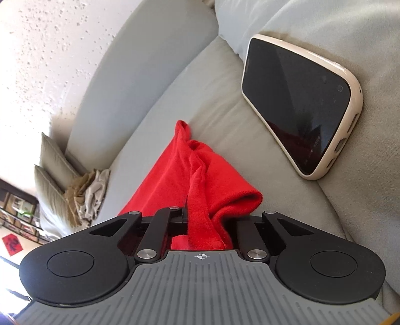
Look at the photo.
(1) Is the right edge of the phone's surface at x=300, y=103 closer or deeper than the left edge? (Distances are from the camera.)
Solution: Closer
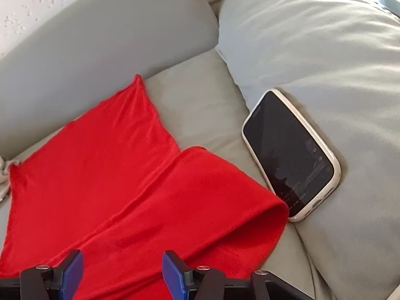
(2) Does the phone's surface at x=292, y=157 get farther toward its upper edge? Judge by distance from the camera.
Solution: Yes
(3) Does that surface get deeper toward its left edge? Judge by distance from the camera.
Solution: Yes
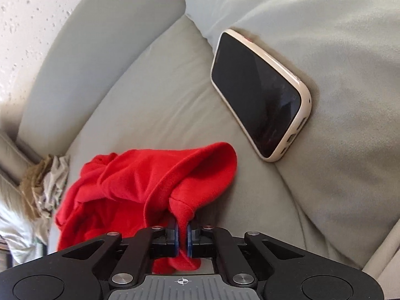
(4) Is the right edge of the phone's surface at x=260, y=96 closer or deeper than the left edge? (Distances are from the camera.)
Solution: Closer
